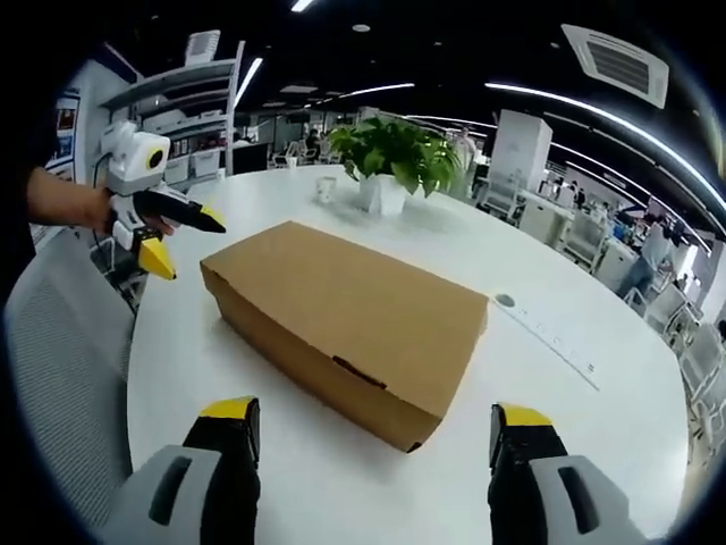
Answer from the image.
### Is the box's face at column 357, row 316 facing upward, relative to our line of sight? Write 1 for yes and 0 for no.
1

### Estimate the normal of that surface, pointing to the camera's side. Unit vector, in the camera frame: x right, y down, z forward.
[0.08, -0.84, -0.53]

